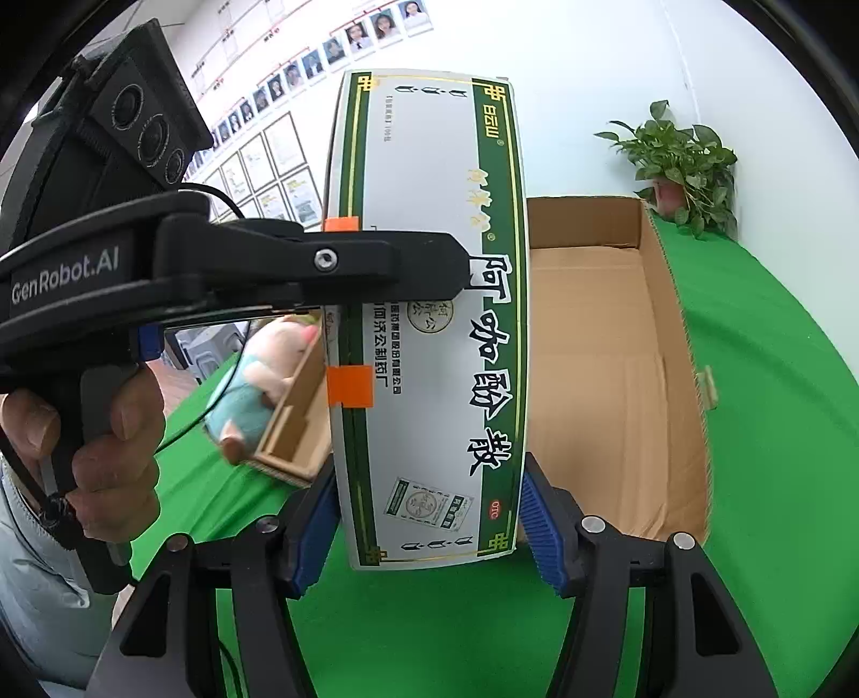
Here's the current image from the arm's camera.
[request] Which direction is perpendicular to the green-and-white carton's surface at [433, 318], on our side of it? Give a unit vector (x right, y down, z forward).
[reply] (0.16, 0.09, -0.98)
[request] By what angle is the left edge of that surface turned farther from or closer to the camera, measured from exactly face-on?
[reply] 10° closer
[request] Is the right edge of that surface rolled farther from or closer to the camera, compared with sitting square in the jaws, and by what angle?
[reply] 9° farther
